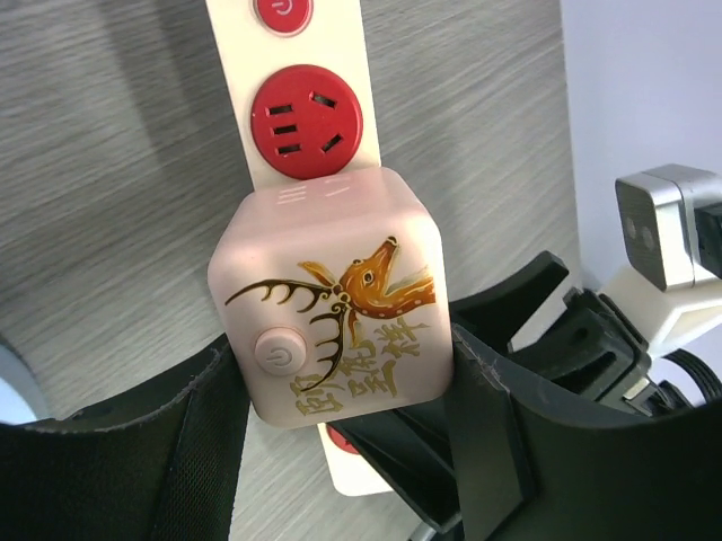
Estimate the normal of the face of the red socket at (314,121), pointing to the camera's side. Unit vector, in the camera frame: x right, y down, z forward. (0.02, 0.43, -0.90)
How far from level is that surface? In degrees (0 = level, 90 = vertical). 40 degrees
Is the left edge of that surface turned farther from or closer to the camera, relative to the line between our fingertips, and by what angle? 1 degree closer to the camera
